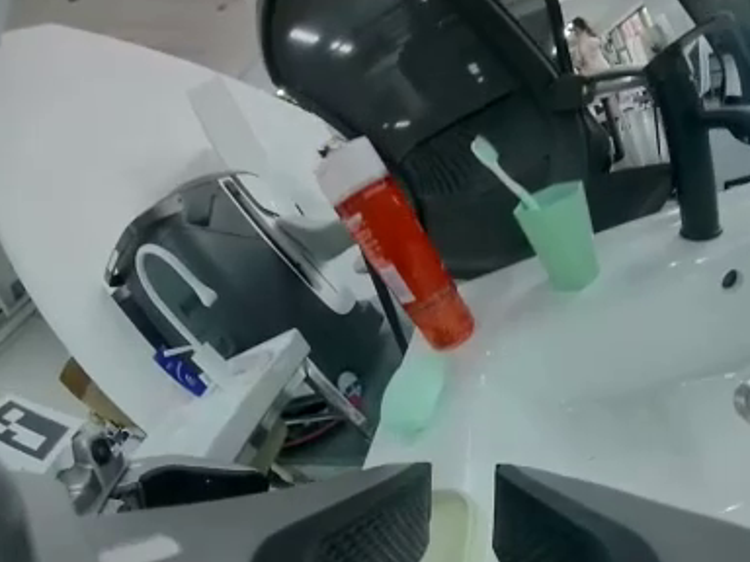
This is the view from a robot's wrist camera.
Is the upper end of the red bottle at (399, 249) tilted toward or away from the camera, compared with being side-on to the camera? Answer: toward
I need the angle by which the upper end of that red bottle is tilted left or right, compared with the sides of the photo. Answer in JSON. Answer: {"direction": "left", "degrees": 32}
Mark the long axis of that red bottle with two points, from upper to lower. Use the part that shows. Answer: (335, 147) and (460, 344)
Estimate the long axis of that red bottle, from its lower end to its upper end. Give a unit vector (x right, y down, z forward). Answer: x=-0.56, y=-0.79, z=-0.24
